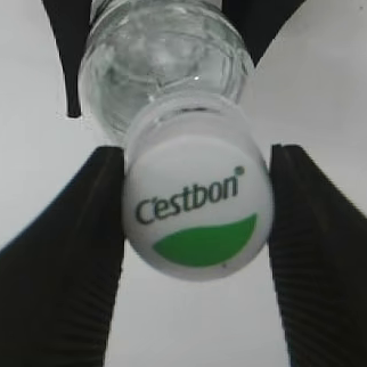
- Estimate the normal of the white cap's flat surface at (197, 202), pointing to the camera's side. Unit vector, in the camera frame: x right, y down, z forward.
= x=-0.01, y=0.26, z=-0.96
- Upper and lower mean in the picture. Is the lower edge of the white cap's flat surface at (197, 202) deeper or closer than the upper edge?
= deeper
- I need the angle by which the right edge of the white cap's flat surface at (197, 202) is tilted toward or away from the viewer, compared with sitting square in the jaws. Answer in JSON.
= {"direction": "none", "degrees": 0}
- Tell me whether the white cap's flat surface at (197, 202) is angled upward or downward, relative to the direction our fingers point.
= up
